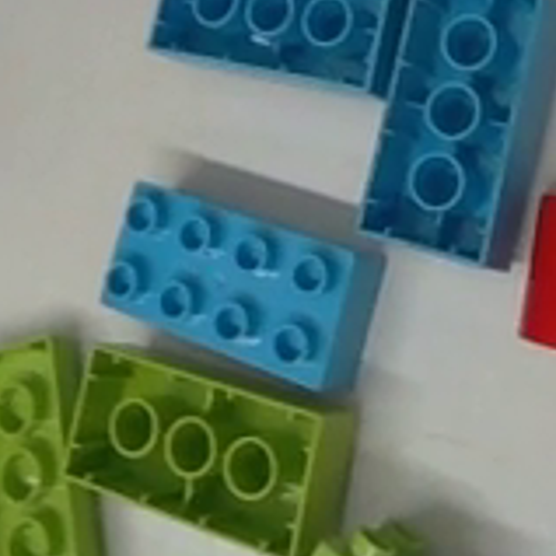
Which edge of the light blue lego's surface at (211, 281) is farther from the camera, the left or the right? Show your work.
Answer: Normal (right, down, forward): x=-0.44, y=-0.08, z=-0.89
Result: Left.
